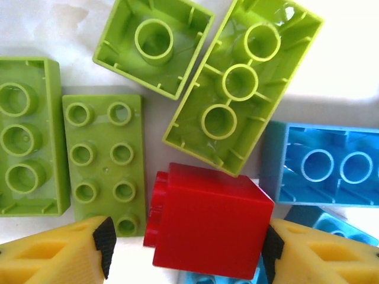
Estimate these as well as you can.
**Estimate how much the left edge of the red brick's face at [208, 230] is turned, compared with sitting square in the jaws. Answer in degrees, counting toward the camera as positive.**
3

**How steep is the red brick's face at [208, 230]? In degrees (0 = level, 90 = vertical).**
1°

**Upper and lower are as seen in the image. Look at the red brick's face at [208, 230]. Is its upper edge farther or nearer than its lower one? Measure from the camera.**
nearer

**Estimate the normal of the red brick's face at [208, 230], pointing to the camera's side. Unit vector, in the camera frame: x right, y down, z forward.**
x=0.06, y=0.18, z=-0.98

